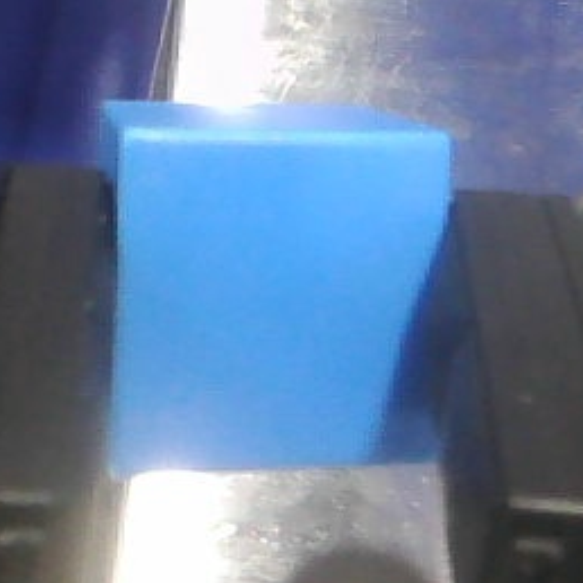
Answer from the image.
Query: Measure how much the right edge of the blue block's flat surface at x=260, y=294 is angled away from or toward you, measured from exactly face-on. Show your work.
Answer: Normal (right, down, forward): (0.12, 0.52, -0.85)
Result: Away from me by 6°.
